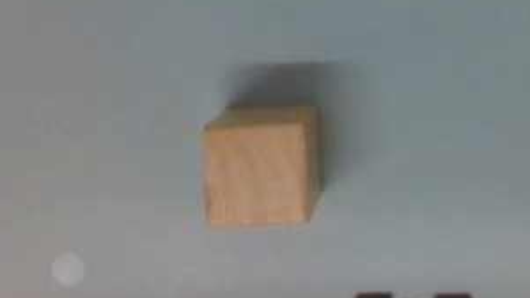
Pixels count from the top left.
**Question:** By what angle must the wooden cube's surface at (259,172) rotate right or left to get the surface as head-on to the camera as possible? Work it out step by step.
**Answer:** Normal (right, down, forward): (-0.17, 0.23, -0.96)
Result: turn it right by 10°

